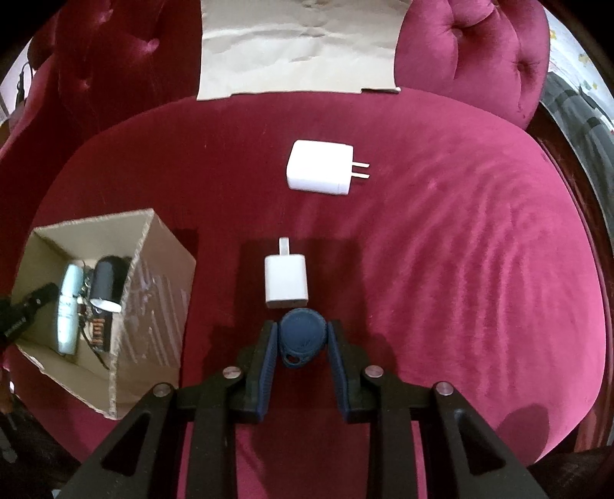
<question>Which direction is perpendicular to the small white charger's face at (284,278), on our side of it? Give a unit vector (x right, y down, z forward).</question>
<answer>[0.01, -0.38, -0.92]</answer>
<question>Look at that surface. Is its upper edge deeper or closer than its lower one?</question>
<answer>Deeper.</answer>
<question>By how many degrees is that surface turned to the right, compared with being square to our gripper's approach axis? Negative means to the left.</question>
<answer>0</answer>
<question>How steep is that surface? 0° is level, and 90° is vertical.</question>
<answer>3°.</answer>
